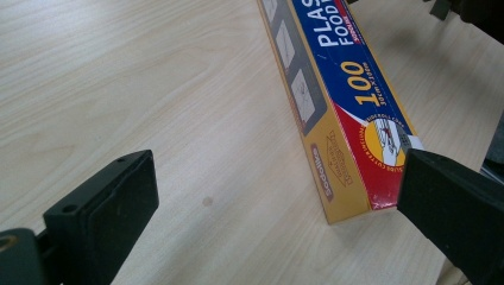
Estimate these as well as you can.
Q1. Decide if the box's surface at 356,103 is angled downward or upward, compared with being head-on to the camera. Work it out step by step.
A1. Normal (right, down, forward): (0.12, -0.43, -0.89)
Result: Up.

